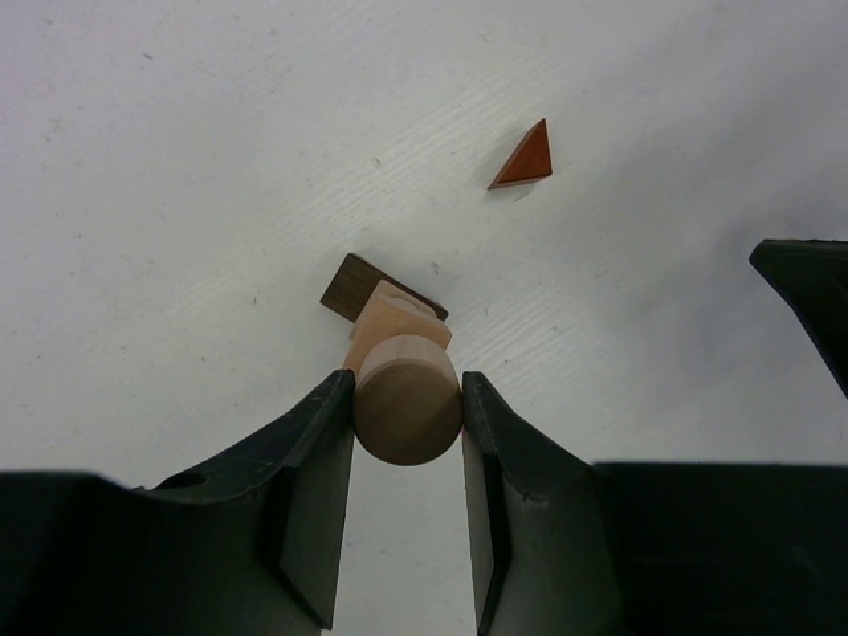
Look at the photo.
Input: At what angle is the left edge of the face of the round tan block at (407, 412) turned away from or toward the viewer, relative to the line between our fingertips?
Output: toward by 2 degrees
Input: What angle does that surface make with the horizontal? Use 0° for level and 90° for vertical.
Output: 8 degrees
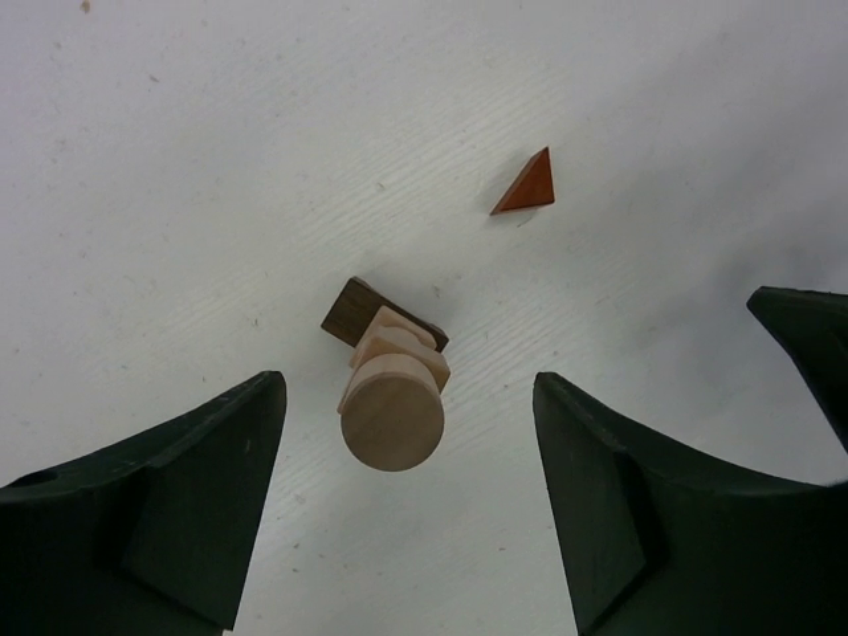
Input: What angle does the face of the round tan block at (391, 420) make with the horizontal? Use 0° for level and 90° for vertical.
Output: 3 degrees
